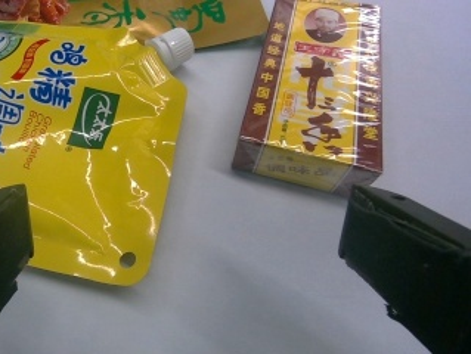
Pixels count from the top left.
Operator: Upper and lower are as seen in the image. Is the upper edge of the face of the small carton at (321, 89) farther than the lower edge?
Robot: Yes
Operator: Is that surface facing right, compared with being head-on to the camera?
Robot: Yes
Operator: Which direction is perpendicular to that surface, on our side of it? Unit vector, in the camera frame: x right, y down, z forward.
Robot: (0.16, -0.51, -0.84)
